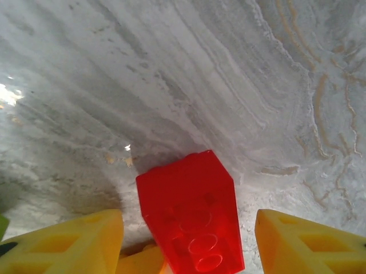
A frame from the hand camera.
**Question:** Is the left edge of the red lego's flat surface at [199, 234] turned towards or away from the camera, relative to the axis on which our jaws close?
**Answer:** Towards the camera

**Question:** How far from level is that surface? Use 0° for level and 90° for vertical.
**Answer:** 4 degrees

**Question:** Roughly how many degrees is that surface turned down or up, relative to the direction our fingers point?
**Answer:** 2 degrees down

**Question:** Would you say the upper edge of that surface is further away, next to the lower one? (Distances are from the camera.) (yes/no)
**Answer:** No

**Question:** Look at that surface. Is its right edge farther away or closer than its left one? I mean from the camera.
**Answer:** Farther away

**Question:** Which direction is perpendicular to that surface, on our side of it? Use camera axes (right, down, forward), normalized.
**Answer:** (0.26, 0.44, -0.86)

